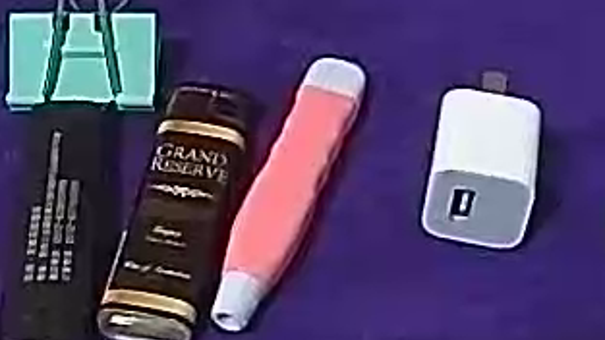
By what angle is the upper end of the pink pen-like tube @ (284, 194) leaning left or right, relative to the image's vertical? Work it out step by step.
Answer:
Ends: upper (345, 59); lower (224, 330)
Result: 24 degrees right
